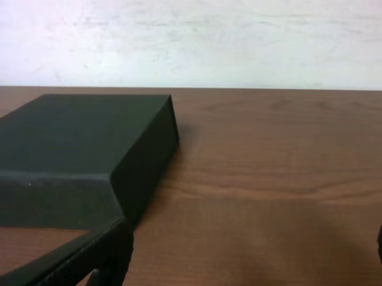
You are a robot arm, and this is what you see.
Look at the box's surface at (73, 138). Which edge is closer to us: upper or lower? Lower.
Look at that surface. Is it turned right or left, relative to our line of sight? Left.
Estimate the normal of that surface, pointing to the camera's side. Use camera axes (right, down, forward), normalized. x=-0.15, y=-0.82, z=-0.55
